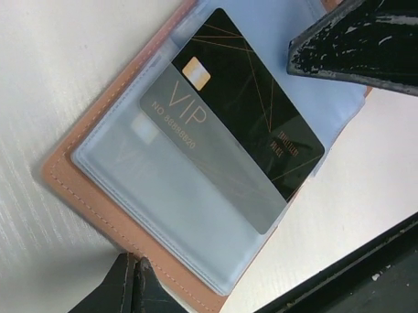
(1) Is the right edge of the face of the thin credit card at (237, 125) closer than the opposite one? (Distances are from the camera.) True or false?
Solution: False
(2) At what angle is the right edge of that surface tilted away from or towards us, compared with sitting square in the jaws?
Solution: 22° away from us
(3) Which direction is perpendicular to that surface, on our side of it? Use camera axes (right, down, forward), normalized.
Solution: x=0.55, y=-0.06, z=-0.83
